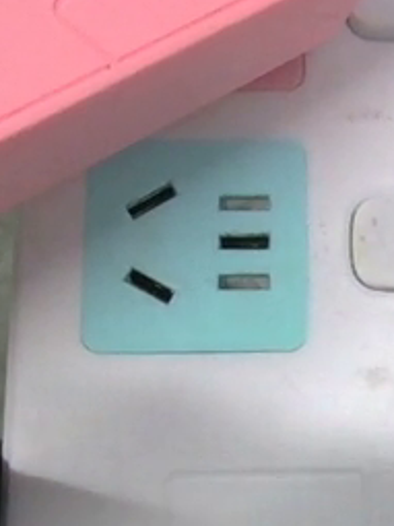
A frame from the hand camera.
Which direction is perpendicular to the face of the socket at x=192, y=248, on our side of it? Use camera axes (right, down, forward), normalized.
x=-0.09, y=-0.26, z=-0.96
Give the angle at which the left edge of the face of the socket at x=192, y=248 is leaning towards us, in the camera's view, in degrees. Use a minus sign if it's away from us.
-6
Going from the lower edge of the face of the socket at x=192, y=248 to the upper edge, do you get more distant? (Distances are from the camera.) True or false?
true
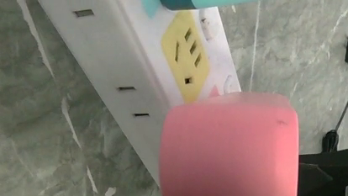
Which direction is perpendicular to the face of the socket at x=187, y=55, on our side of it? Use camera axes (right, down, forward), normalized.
x=0.72, y=0.05, z=-0.69
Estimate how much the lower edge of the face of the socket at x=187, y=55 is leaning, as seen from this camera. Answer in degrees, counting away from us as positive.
0
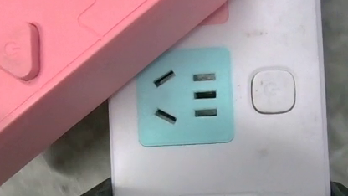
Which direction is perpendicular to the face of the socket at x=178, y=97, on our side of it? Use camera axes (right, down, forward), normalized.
x=-0.19, y=-0.16, z=-0.97
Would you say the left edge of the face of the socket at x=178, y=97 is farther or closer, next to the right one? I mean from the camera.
farther
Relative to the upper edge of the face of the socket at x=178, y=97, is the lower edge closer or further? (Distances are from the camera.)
closer
